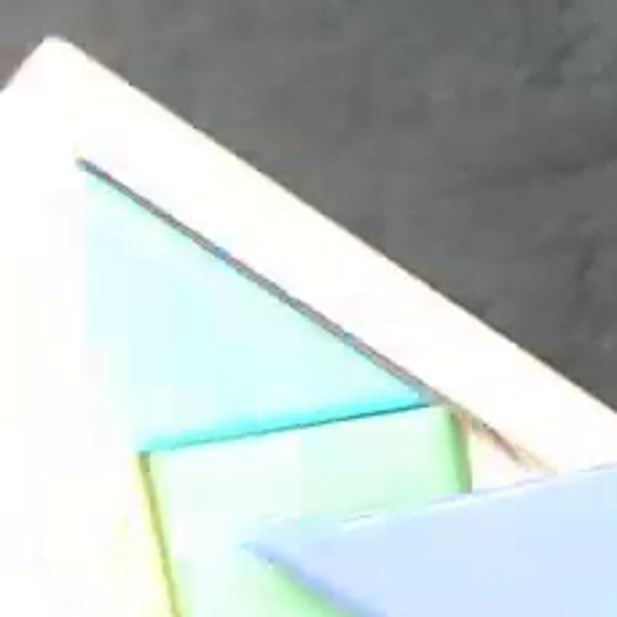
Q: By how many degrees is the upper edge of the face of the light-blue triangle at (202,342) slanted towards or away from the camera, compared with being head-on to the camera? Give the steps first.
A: Normal (right, down, forward): x=-0.31, y=-0.25, z=-0.92
Result: 13 degrees away
